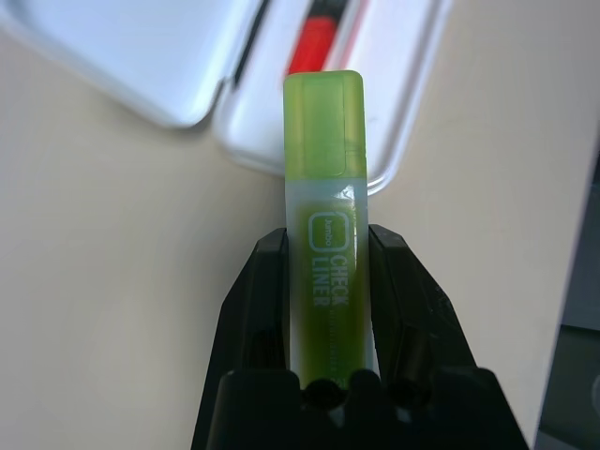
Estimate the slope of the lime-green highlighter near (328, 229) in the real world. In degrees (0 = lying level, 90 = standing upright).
7 deg
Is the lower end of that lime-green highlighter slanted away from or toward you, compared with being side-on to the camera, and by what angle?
Toward by 2 deg
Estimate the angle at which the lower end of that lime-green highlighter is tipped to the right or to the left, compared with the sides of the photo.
Right by 1 deg
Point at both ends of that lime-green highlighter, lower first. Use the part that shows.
(330, 388) and (325, 71)
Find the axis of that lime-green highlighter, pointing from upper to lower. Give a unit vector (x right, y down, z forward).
[0.02, 1.00, -0.04]
